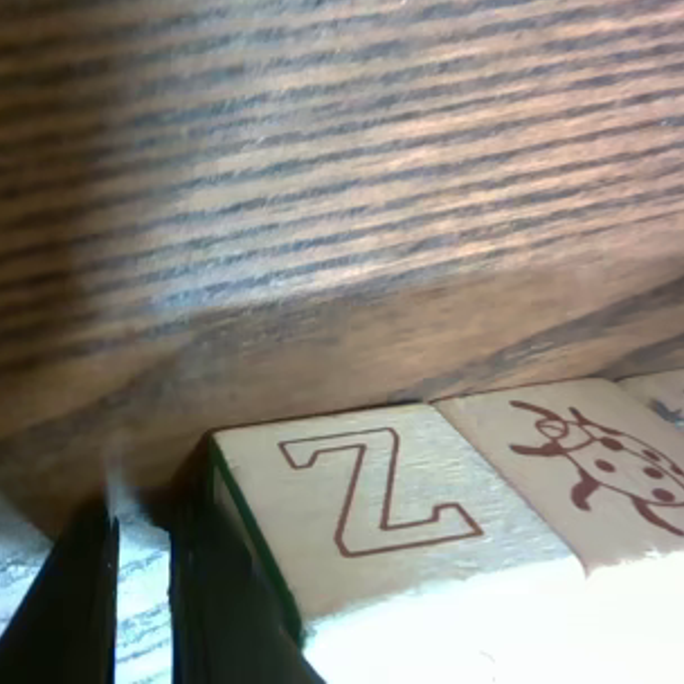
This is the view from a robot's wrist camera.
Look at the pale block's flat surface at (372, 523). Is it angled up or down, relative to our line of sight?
up
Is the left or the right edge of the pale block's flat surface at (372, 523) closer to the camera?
the left edge
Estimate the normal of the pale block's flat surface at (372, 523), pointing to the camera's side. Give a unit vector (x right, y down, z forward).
x=0.11, y=-0.86, z=-0.50
